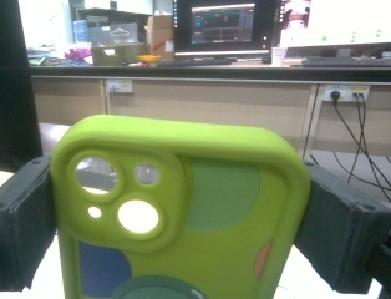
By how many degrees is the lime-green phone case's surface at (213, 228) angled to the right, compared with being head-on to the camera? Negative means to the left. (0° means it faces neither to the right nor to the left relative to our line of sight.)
9
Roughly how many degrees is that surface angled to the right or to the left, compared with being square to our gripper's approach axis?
Left by 5 degrees
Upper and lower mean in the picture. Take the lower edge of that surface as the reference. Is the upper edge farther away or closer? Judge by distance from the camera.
Closer
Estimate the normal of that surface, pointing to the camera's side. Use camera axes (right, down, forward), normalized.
(0.10, 0.29, -0.95)
